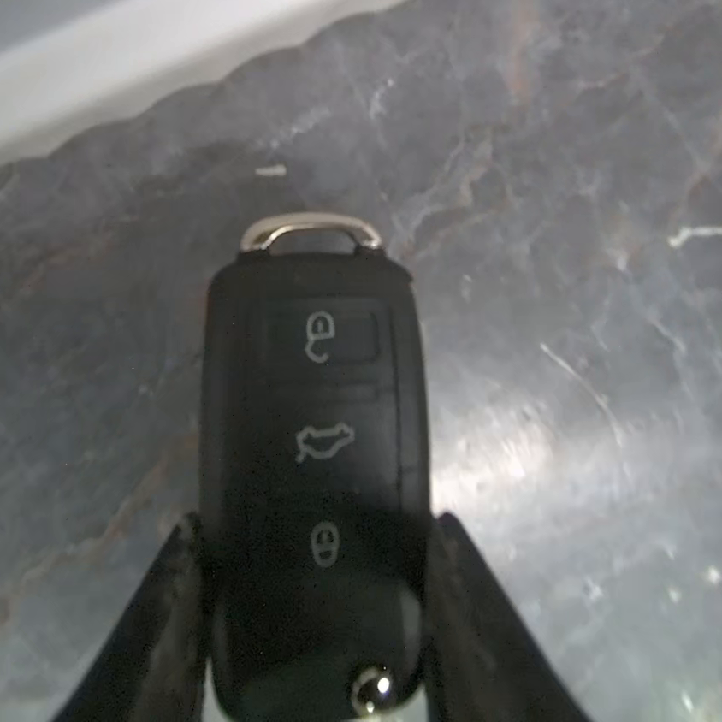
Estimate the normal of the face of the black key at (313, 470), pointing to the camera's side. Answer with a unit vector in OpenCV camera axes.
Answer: (0.12, 0.04, -0.99)
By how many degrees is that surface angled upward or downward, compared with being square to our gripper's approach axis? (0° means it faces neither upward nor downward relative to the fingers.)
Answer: Up by 38°.
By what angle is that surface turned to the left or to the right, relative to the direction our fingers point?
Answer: Right by 3°.
